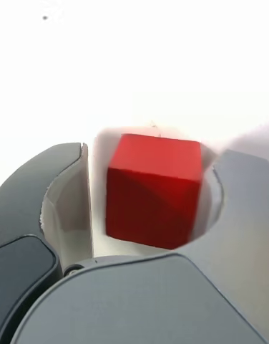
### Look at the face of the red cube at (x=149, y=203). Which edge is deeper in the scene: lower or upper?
the lower edge

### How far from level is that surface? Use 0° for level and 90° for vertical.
4°

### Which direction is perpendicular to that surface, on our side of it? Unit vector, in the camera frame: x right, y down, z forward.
(-0.17, 0.42, -0.89)

